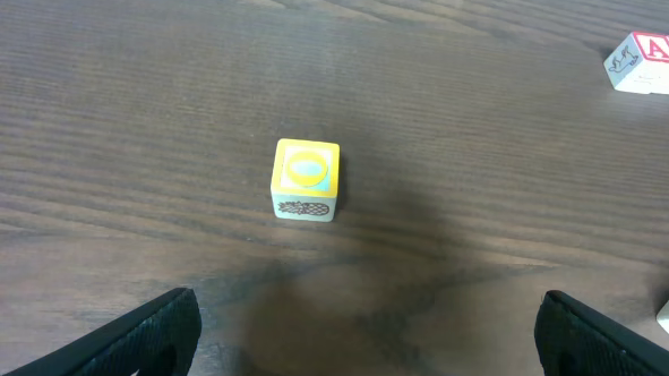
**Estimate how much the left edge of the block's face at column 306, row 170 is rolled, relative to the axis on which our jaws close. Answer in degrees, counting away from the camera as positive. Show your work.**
Normal (right, down, forward): [0.05, -0.39, -0.92]
Line between the fingertips: [1.00, 0.01, -0.08]
Result: -7

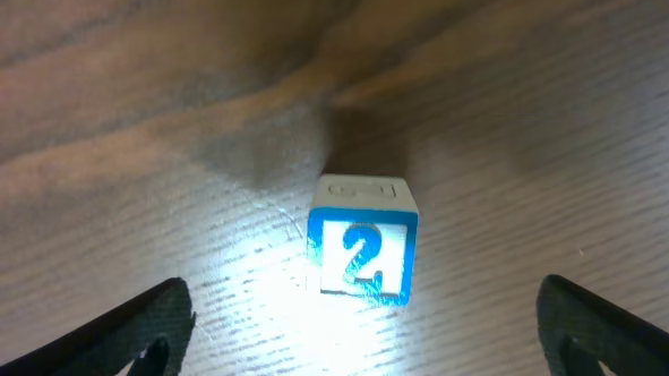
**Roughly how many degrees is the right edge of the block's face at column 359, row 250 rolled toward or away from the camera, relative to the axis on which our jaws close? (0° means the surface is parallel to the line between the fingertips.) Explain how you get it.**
Normal (right, down, forward): [-0.05, 0.29, -0.95]
Line between the fingertips: [1.00, 0.01, -0.07]
Result: away by 1 deg

